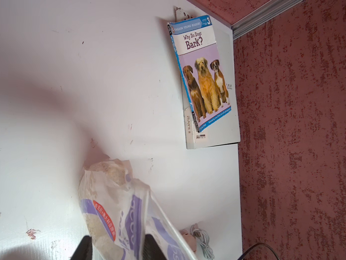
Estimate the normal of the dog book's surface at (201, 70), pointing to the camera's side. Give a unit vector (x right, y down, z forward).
[0.70, -0.08, -0.71]
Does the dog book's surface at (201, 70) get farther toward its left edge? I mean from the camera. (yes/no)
no
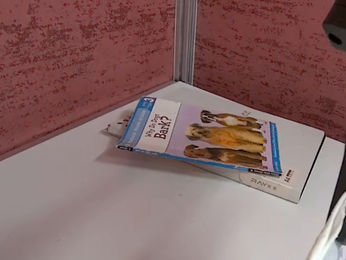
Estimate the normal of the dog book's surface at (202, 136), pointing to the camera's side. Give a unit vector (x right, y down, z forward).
[0.07, -0.85, -0.52]
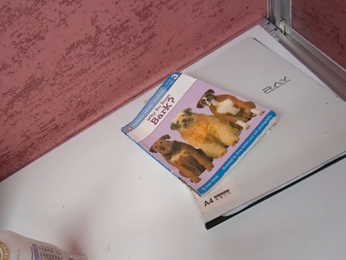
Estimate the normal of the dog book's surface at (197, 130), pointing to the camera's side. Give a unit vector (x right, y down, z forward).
[-0.40, -0.62, -0.67]
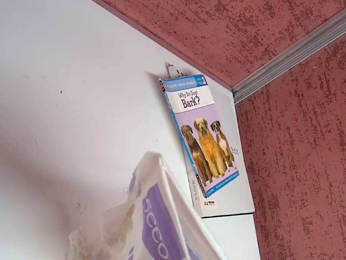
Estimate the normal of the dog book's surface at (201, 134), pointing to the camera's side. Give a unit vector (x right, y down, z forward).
[0.65, -0.39, -0.66]
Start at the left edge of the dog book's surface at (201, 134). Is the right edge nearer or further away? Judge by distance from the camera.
further away
